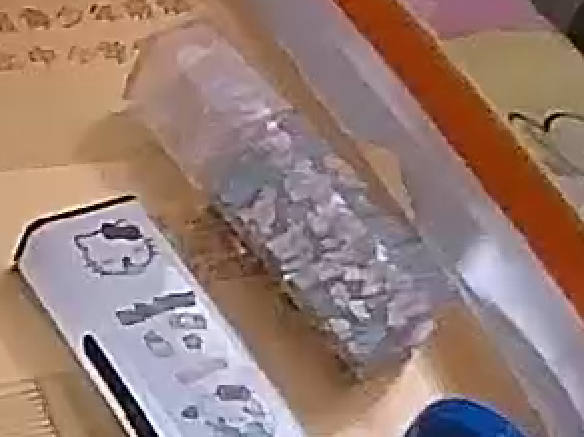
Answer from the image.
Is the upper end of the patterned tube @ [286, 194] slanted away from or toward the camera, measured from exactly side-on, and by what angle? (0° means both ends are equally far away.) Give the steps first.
Ends: upper [144, 46]; lower [422, 347]
Axis, lower to upper (right, down, forward): (-0.64, -0.68, 0.35)
Result: Away by 22 deg.

